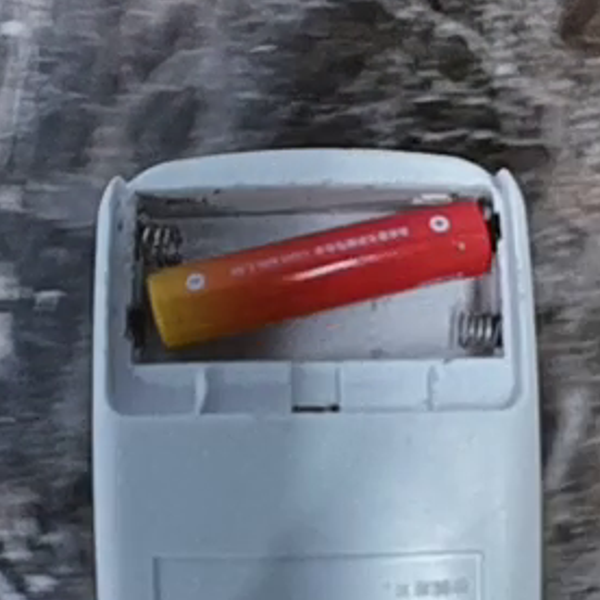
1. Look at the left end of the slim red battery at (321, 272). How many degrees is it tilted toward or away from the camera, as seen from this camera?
Toward the camera by 5 degrees
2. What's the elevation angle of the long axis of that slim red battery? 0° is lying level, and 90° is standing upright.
29 degrees
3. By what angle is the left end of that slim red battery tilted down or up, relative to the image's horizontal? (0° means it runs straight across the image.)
Down by 14 degrees
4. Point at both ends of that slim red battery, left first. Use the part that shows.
(152, 316) and (491, 232)
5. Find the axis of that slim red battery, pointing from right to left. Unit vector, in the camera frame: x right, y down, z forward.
(-0.97, 0.25, -0.05)
